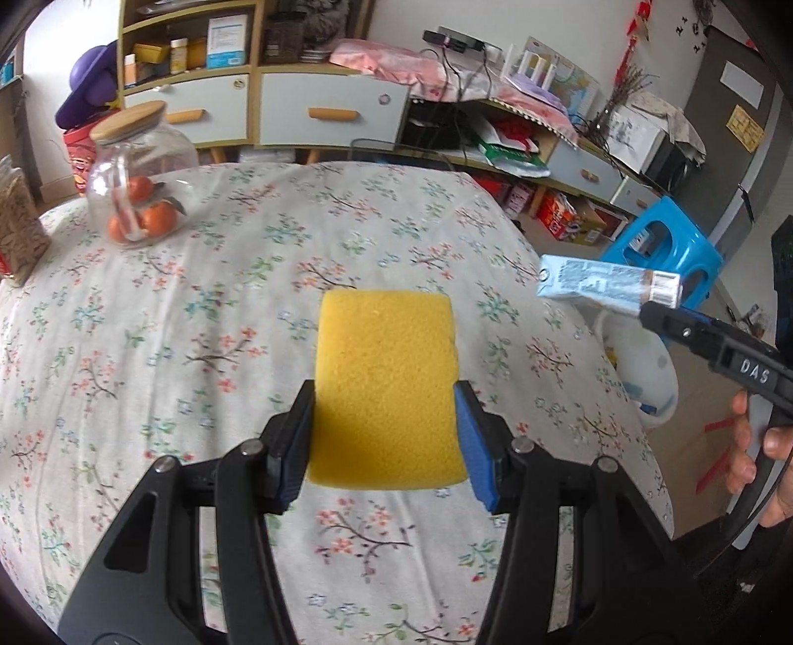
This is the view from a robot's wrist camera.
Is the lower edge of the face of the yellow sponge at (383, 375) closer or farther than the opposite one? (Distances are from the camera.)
closer
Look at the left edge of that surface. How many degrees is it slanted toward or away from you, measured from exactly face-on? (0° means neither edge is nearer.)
6 degrees toward me
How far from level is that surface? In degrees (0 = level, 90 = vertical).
9 degrees
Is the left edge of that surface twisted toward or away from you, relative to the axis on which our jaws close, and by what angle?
5 degrees toward me
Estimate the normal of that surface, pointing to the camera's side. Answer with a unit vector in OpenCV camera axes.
[0.14, -0.48, -0.86]
